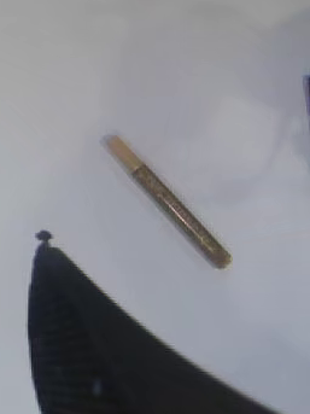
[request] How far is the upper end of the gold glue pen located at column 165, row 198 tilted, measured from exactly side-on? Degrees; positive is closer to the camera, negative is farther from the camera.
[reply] 5
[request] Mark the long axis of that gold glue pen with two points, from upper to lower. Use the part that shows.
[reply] column 108, row 137 and column 226, row 266
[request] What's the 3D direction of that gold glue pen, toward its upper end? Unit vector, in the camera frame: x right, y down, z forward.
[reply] [-0.64, -0.77, -0.09]
